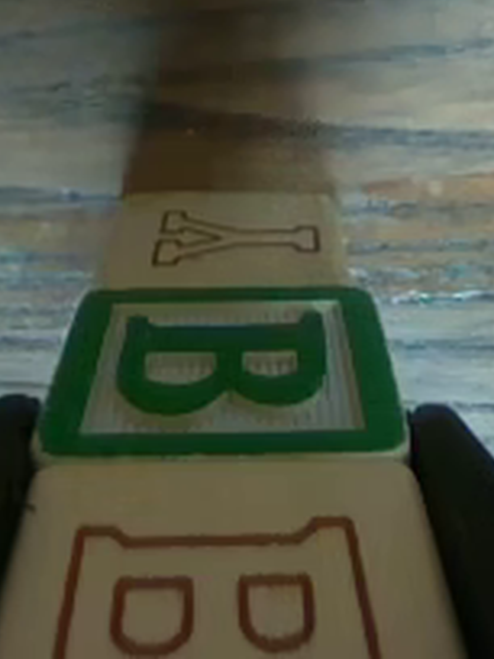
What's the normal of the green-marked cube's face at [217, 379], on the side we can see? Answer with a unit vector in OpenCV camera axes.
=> [0.03, -0.85, -0.53]
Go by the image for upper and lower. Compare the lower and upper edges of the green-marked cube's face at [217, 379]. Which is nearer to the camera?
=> Lower
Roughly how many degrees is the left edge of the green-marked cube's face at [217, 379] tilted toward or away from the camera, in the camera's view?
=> Toward by 1 deg
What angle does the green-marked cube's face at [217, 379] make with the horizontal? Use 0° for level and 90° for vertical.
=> 86 deg
